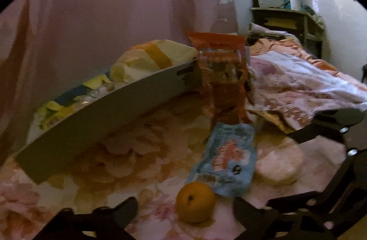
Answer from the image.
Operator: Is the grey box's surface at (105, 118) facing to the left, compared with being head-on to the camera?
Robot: No.
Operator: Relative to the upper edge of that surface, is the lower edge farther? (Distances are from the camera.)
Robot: Yes.
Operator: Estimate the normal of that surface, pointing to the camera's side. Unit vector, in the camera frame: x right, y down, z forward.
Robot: (0.69, 0.36, -0.63)
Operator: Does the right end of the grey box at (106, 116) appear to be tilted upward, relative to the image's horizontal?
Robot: Yes.
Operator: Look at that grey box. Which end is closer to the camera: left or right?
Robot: The left end.
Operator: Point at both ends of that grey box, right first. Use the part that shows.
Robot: (198, 71) and (24, 176)
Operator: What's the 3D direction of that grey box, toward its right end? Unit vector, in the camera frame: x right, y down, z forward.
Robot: (0.72, -0.45, 0.53)
